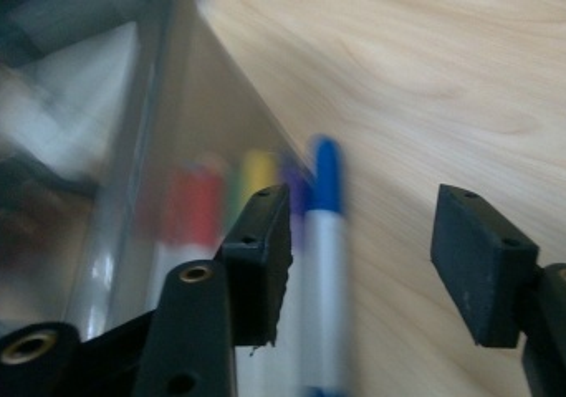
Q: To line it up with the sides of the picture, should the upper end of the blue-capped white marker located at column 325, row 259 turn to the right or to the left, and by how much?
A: turn it 1 degree left
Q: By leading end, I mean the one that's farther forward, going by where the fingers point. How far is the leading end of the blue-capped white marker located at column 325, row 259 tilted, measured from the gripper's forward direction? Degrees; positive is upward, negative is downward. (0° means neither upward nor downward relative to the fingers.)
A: 52
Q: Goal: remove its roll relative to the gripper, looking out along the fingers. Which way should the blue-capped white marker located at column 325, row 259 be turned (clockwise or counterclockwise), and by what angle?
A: turn it 1 degree CCW
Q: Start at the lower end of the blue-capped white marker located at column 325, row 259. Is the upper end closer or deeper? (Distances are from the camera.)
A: deeper
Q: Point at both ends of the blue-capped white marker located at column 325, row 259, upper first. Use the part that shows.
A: column 326, row 136 and column 323, row 396
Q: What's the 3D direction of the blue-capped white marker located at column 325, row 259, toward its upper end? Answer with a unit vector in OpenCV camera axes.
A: x=0.05, y=-0.94, z=0.33
